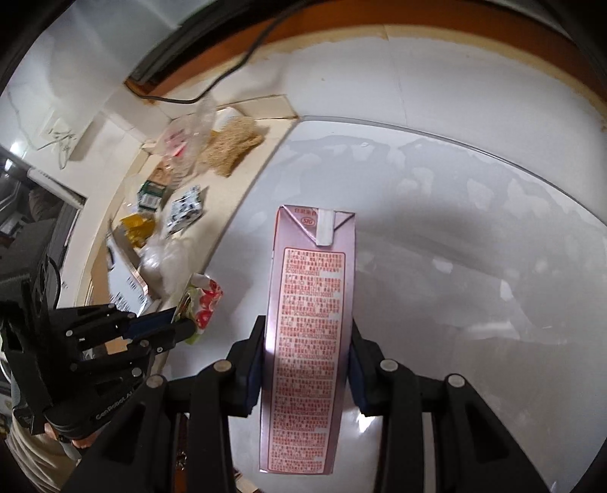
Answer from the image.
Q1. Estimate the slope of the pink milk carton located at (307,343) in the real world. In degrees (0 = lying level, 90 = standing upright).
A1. 3 deg

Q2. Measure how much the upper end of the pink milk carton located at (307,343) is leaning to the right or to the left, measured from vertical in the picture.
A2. right by 5 deg

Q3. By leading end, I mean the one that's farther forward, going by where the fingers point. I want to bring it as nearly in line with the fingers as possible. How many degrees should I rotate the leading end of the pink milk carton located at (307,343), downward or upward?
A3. turn it down by 62 deg

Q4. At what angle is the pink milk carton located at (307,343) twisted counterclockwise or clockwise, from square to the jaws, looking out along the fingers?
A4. CW by 5 deg

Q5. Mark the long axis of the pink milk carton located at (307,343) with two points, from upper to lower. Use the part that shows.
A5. (318,207) and (294,475)

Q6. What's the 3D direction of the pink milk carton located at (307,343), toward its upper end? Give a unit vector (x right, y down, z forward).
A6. (0.09, -0.95, 0.29)

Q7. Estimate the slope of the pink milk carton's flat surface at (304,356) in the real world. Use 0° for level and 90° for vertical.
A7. 25 deg

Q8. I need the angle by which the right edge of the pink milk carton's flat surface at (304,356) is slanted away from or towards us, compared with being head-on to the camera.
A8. 0 deg

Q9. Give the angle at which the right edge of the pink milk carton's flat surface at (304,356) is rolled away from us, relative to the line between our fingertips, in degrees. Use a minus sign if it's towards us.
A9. 0

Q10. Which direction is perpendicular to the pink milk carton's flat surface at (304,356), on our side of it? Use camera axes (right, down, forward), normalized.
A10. (0.00, -0.29, -0.96)

